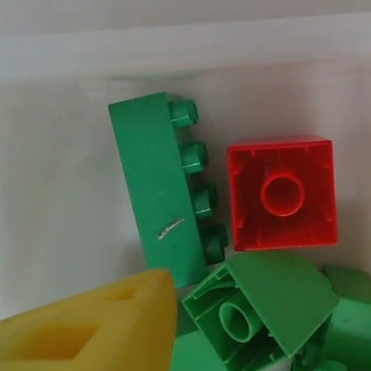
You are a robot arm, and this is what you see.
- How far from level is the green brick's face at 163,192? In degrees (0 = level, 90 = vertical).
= 3°.
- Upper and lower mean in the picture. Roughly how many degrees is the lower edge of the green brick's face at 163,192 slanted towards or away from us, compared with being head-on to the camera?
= 10° away.
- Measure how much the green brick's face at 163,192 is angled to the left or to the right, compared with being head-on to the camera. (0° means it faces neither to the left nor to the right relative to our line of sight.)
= 9° left.
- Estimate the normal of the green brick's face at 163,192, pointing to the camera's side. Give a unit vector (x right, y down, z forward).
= [-0.11, 0.16, -0.98]
